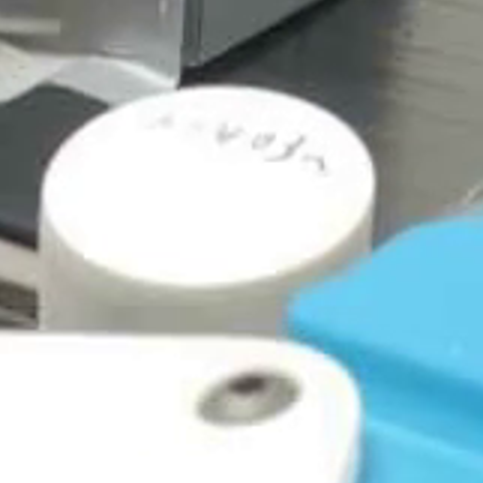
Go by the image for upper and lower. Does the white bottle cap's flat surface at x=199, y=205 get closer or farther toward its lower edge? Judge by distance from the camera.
closer

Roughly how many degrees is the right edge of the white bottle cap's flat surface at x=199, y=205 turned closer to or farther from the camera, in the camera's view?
3 deg closer to the camera

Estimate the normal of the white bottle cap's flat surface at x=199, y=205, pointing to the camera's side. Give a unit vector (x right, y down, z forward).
[-0.02, -0.80, -0.61]

